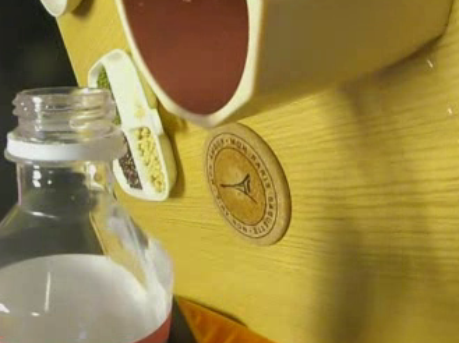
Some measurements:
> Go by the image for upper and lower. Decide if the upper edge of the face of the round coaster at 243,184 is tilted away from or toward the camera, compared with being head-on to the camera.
toward
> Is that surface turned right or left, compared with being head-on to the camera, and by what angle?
left by 54 degrees
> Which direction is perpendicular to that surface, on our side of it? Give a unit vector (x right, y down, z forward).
(-0.80, 0.24, -0.55)
